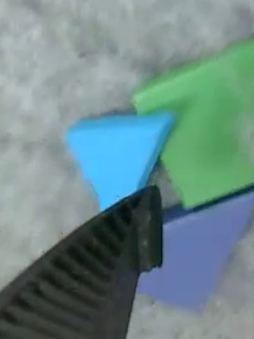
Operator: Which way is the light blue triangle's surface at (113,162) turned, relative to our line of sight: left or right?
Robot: left
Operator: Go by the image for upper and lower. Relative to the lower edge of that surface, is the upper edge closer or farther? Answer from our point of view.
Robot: closer
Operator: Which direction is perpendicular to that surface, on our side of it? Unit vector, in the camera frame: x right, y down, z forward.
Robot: [-0.39, 0.61, -0.69]
